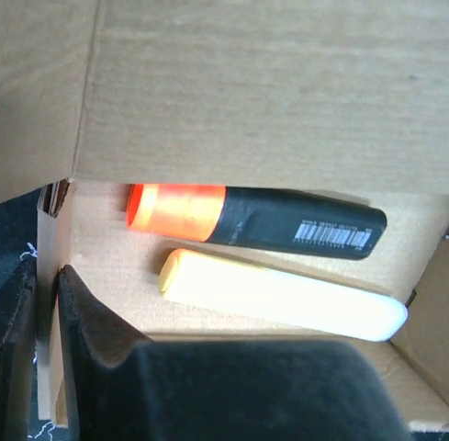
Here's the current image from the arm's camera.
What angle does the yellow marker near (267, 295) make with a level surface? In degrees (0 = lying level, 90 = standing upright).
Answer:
0°
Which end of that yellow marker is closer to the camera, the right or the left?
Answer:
left
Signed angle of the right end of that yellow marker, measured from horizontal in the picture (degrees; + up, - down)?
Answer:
-12
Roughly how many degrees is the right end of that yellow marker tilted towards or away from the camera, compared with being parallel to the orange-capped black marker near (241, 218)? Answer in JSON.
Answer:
{"direction": "away", "degrees": 1}
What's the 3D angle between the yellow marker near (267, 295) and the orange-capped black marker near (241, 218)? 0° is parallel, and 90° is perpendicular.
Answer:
6°
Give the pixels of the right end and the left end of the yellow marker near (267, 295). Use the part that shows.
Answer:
(405, 324) and (160, 272)
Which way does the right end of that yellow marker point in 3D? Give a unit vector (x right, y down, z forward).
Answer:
(0.84, 0.21, 0.49)
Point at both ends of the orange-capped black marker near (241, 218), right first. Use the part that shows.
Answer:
(384, 236) and (127, 204)
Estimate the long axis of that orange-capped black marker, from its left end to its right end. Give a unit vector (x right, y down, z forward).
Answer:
(0.87, 0.12, 0.49)
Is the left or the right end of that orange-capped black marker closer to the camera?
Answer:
left
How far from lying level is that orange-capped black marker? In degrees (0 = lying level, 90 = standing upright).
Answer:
2°
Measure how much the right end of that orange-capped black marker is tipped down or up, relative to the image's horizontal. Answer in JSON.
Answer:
{"direction": "down", "degrees": 7}
